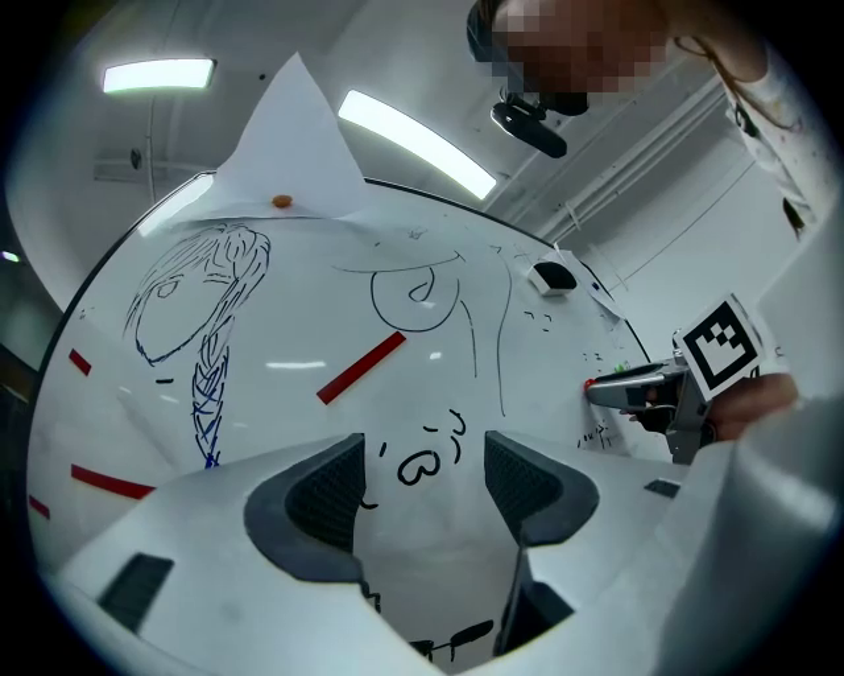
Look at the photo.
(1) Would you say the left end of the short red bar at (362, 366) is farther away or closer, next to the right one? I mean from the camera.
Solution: closer
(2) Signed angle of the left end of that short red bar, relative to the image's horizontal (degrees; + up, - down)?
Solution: -38
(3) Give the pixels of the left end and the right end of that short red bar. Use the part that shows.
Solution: (320, 399) and (402, 334)
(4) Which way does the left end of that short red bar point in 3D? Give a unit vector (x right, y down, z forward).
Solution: (-0.60, 0.53, -0.60)
